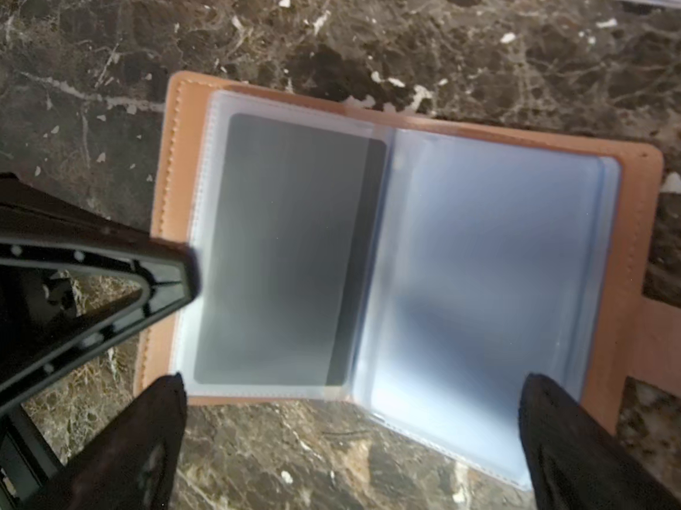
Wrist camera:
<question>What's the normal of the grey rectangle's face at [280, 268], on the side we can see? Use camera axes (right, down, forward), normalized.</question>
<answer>[0.29, 0.28, -0.92]</answer>
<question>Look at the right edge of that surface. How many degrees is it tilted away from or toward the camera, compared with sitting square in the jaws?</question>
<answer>18 degrees away from the camera.</answer>
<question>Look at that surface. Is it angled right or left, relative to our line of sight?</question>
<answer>Right.</answer>
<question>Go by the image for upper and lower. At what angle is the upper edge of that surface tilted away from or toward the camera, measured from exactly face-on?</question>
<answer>18 degrees toward the camera.</answer>
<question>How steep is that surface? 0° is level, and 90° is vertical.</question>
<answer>45 degrees.</answer>
